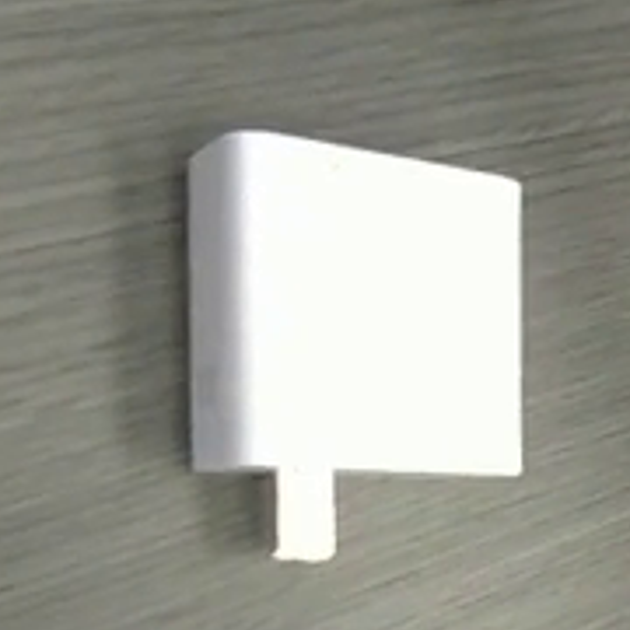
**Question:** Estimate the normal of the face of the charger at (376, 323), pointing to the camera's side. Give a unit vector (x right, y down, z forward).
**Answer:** [0.34, -0.13, -0.93]

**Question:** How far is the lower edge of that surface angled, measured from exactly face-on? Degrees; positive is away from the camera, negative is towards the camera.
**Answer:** -8

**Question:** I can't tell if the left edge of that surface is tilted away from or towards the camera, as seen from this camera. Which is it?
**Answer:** towards

